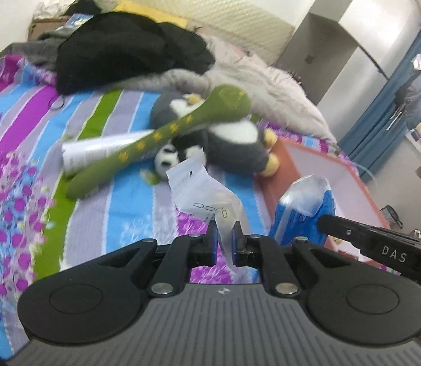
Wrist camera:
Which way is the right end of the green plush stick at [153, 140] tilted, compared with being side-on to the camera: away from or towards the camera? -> away
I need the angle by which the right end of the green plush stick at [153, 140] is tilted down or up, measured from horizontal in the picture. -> 30° up
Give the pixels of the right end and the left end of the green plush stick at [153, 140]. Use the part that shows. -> [247, 93] and [66, 196]
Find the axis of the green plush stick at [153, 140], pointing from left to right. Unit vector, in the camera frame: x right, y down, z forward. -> (0.73, -0.54, 0.42)
